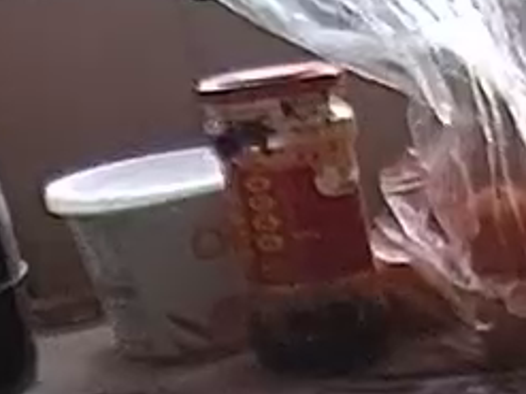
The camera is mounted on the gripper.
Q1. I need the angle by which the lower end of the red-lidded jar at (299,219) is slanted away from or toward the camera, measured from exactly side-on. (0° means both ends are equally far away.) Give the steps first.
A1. Ends: lower (327,374); upper (266,65)
Axis, upper to lower (right, down, forward): (0.17, 0.96, 0.20)
Result: Away from the camera by 13 deg.

